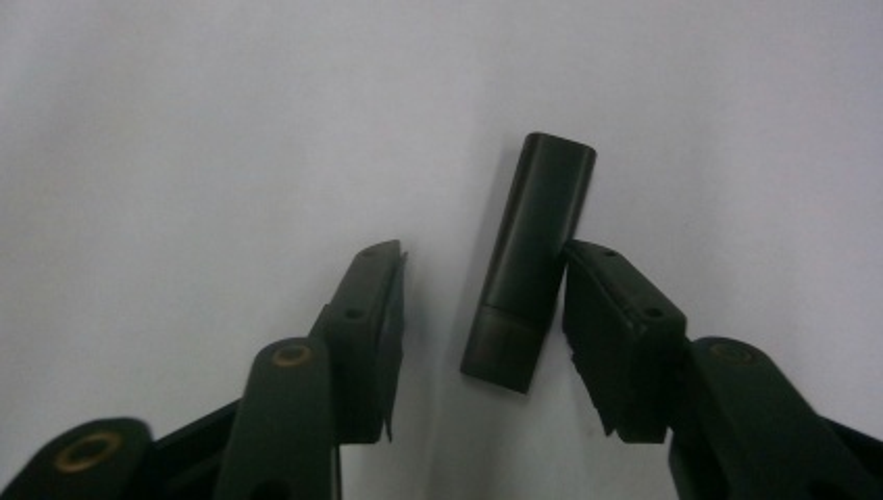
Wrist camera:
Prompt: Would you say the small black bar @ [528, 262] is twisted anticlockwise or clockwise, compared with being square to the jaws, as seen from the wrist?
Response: Clockwise.

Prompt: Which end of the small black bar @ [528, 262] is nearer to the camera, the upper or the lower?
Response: Lower.

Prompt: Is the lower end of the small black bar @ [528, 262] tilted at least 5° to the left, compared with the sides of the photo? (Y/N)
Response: Y

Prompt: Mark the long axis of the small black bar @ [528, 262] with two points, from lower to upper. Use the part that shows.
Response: [491, 383] and [564, 138]

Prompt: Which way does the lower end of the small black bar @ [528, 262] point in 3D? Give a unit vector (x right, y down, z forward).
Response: (-0.32, 0.93, -0.19)

